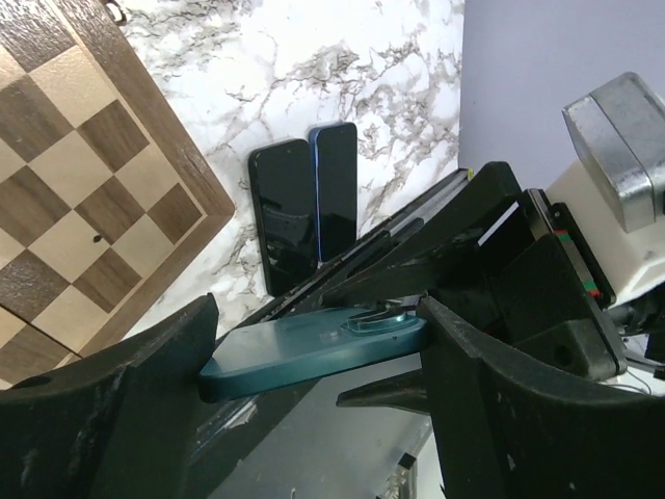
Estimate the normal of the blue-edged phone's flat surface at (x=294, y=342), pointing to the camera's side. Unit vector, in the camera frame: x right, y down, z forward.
(-0.19, -0.98, 0.02)
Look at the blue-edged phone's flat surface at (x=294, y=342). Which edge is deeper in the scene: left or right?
left
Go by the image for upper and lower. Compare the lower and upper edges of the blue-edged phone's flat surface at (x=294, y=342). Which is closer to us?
lower
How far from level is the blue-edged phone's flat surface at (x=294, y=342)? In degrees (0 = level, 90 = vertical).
68°
